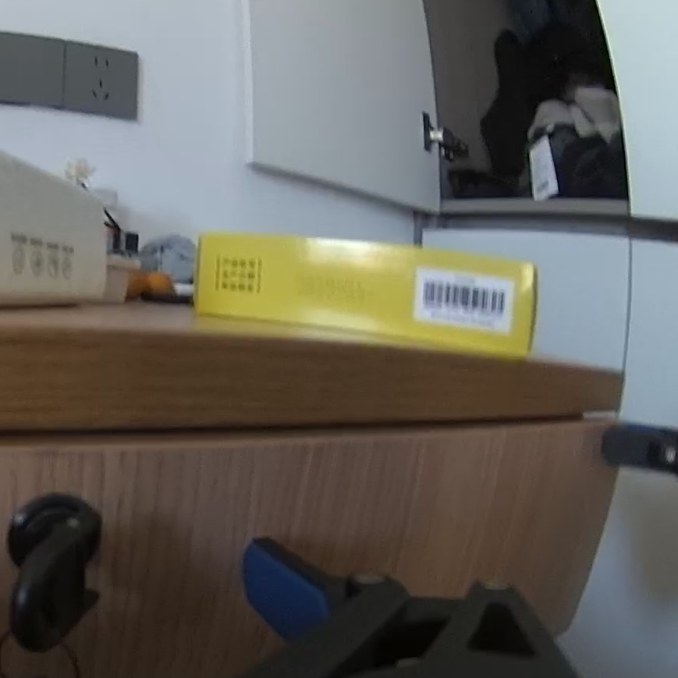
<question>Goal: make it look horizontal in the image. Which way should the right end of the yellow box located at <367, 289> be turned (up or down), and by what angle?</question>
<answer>turn it 7° up</answer>
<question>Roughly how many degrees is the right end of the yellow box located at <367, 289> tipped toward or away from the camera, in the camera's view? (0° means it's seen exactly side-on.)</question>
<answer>8° toward</answer>
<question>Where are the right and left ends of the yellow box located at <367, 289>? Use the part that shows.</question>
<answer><534, 316> and <195, 272></answer>
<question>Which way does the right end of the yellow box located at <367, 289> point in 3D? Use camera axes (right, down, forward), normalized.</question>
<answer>[0.98, 0.13, -0.17]</answer>
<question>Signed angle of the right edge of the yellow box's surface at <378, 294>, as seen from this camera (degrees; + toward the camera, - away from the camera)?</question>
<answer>6</answer>
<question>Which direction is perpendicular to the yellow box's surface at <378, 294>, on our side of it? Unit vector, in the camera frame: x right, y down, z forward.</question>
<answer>[-0.16, -0.01, -0.99]</answer>
